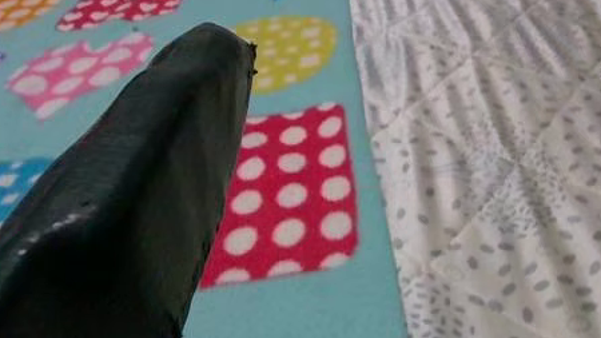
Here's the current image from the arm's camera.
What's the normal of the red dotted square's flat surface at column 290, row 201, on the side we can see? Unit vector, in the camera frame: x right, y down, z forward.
(-0.17, -0.72, -0.67)
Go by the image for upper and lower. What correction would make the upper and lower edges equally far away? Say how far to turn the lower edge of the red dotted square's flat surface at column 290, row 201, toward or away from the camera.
turn it away from the camera by 44 degrees
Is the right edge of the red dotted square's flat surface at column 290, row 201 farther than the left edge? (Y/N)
N
